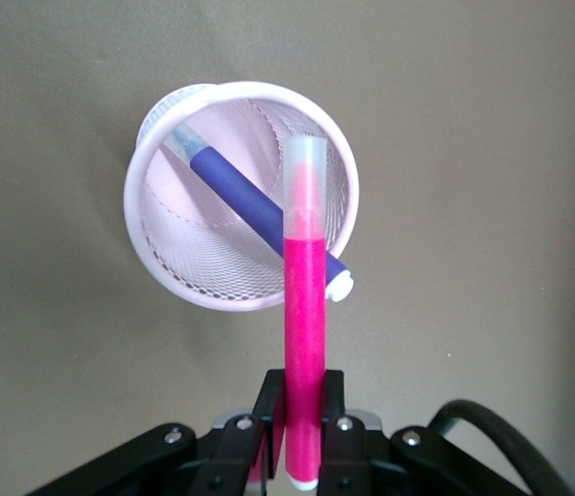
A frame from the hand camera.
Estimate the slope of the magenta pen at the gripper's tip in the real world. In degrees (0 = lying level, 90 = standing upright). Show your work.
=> Ends: upper x=304, y=136; lower x=305, y=490
Axis, lower to upper (right, down, forward): (0.00, -1.00, -0.09)
Up: (0.34, 0.38, -0.86)
Result: 18 degrees
